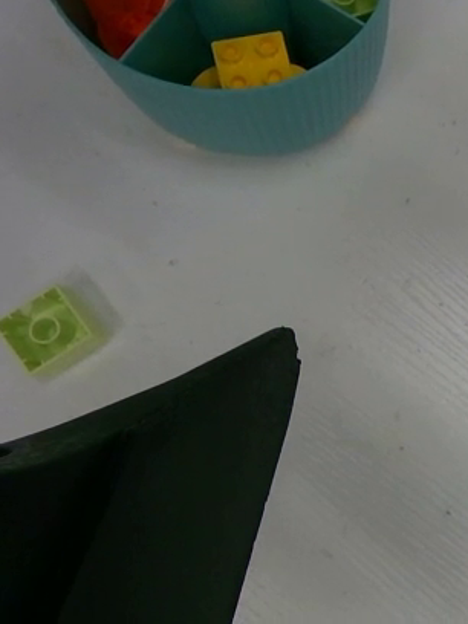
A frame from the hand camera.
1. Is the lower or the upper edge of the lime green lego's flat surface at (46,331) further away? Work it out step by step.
Normal (right, down, forward): x=-0.22, y=-0.16, z=-0.96
Result: the upper edge
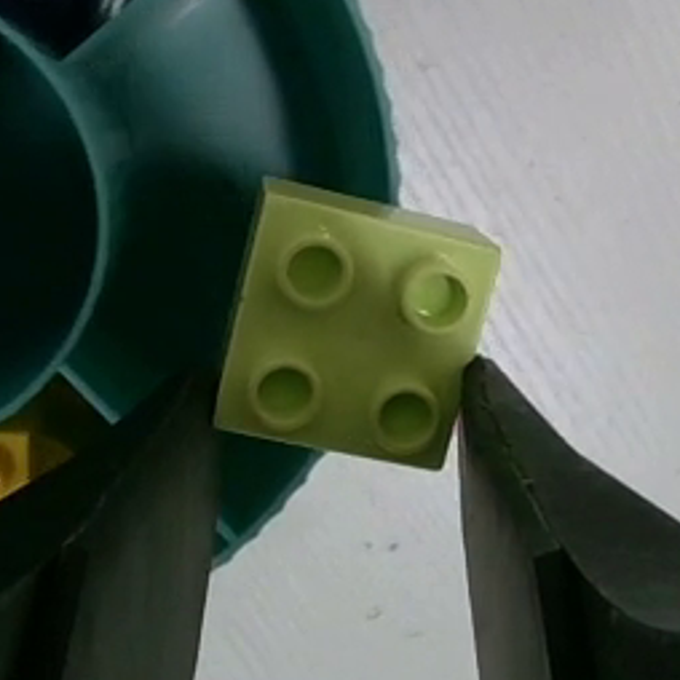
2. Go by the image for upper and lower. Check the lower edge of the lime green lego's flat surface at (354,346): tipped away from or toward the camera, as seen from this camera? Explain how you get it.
Normal (right, down, forward): x=0.08, y=0.21, z=-0.97
Result: away from the camera
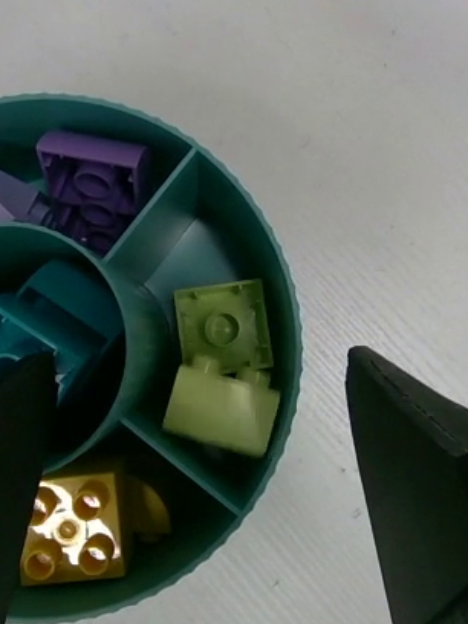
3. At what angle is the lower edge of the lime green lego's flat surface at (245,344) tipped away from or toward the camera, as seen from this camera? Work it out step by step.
Normal (right, down, forward): x=-0.07, y=-0.07, z=-0.99
Result: 1 deg toward the camera
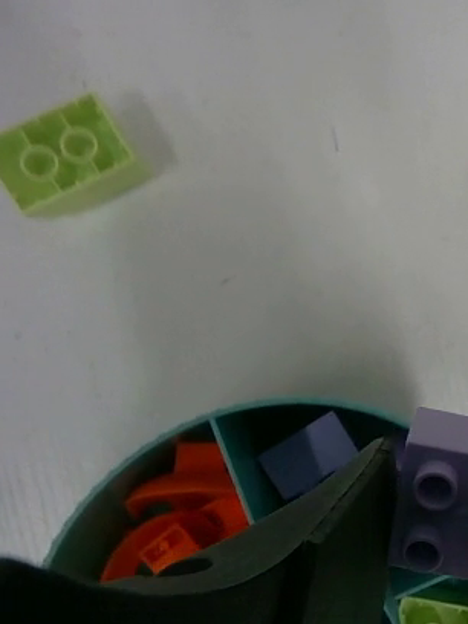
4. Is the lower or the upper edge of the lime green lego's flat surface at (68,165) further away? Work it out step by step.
Normal (right, down, forward): x=-0.12, y=-0.08, z=-0.99
Result: the upper edge
